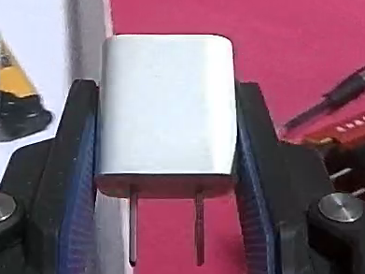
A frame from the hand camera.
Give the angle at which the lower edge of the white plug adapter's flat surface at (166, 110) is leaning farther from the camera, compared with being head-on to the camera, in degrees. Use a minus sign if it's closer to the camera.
-21

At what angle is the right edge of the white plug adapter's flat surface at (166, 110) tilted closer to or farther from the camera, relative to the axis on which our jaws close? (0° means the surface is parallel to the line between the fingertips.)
2° closer.

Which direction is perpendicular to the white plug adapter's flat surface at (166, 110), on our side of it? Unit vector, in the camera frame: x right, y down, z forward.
[0.01, -0.32, -0.95]

